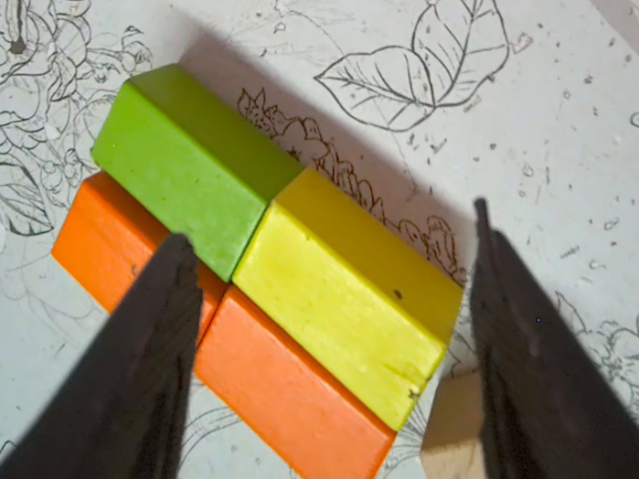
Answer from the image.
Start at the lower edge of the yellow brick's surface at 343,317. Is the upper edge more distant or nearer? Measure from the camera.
nearer
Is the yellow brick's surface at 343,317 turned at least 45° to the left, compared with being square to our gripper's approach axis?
no
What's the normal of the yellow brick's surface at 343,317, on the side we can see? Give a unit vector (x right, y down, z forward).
[-0.36, 0.39, -0.85]
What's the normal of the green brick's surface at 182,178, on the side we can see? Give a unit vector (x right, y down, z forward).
[-0.36, 0.39, -0.85]
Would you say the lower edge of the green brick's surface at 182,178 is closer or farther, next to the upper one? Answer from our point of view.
farther
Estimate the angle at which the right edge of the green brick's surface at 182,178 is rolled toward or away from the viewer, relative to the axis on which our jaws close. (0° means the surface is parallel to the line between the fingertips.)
toward the viewer by 20°
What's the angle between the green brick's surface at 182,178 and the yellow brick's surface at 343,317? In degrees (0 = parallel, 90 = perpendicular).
0°
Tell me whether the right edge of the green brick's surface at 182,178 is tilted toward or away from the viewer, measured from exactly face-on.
toward the viewer
